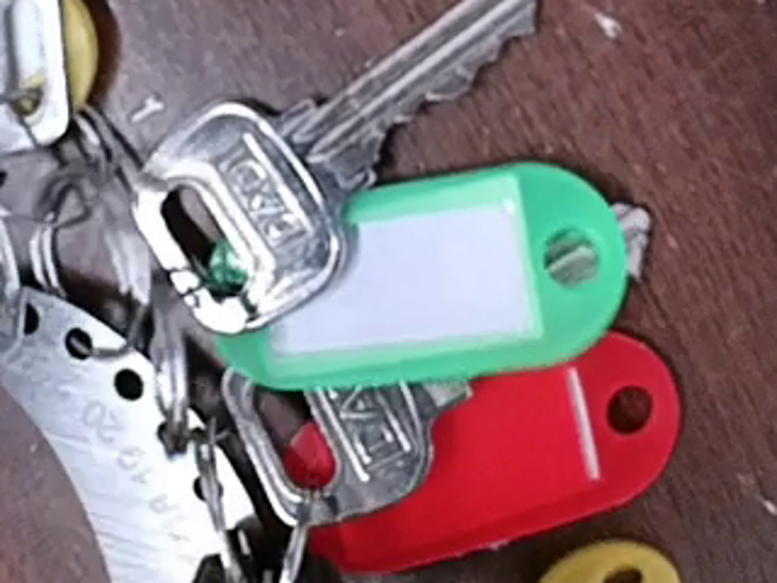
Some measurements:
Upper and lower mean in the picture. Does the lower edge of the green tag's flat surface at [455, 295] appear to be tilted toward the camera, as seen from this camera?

no

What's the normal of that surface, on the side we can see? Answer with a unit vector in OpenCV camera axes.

(-0.11, 0.14, -0.98)

